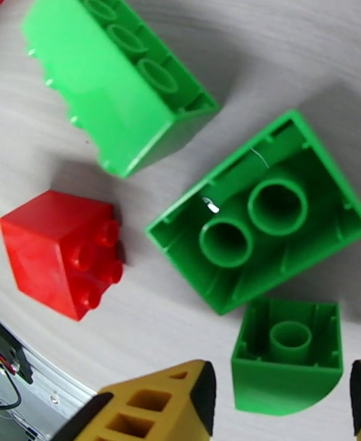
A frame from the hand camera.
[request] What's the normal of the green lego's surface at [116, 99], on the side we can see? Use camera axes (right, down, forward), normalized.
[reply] (-0.37, 0.38, -0.85)
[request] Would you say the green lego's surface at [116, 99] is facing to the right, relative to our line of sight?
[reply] No.
